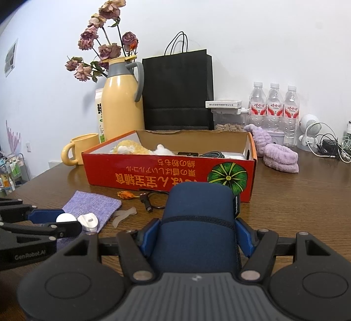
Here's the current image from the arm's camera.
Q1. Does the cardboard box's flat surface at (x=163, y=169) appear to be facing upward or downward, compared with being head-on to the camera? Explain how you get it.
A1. Normal (right, down, forward): (-0.32, 0.37, -0.87)
Result: downward

